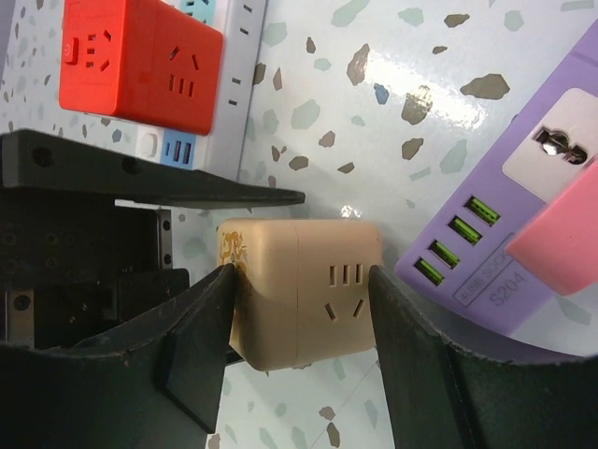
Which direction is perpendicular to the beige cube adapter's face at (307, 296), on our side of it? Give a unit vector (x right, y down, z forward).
[0.46, 0.08, -0.88]
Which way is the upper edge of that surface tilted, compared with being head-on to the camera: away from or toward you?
Toward.
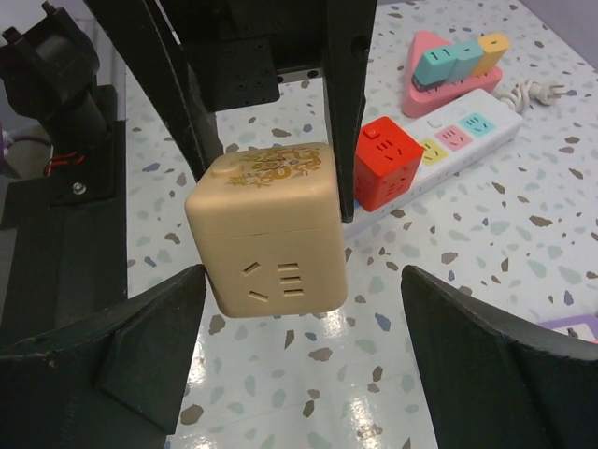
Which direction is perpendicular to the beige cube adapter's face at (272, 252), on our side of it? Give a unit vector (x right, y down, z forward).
[-0.04, 0.50, -0.87]
